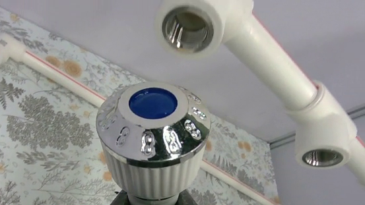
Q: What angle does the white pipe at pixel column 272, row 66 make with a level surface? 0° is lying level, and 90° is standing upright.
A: 1°
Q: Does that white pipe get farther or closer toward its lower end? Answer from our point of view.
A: farther
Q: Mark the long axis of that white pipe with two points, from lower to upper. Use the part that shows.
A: column 308, row 105 and column 237, row 28
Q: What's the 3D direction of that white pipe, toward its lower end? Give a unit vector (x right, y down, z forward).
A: [0.73, 0.57, 0.37]
